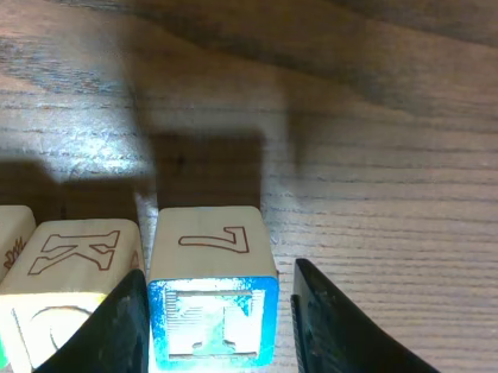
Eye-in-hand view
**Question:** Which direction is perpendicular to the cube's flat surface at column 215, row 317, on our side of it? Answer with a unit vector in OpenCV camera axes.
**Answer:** [0.14, 0.42, -0.90]

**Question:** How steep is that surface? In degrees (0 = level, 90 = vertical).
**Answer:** 3 deg

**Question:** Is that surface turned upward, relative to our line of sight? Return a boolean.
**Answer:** false

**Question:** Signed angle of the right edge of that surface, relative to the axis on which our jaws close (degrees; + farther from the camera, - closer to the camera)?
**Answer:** 3

